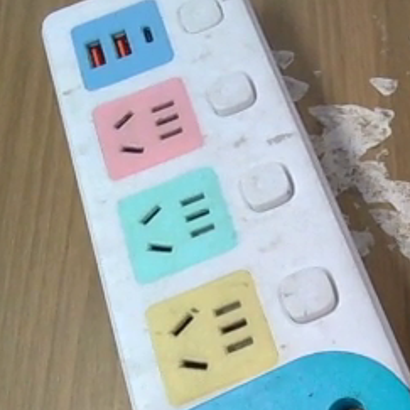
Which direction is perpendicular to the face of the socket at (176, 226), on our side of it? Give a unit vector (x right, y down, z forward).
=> [-0.33, -0.51, -0.79]
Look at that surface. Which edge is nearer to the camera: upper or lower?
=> The lower edge.
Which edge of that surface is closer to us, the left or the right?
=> The right edge.
